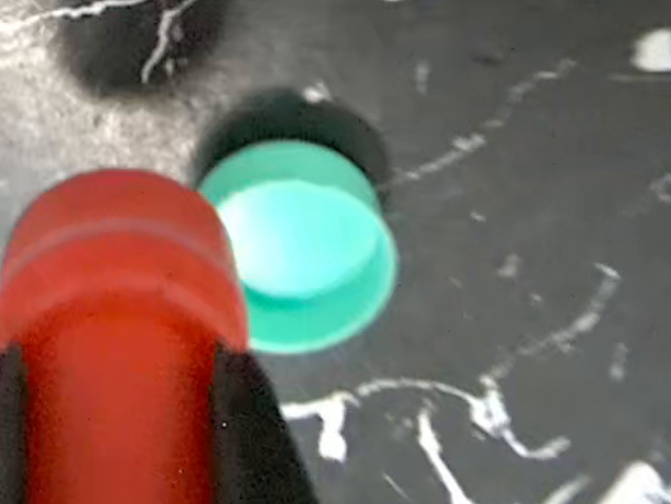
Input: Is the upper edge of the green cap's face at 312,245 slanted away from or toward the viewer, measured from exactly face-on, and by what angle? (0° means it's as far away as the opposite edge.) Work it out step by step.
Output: Normal (right, down, forward): [0.01, 0.65, -0.76]
Result: 41° toward the viewer
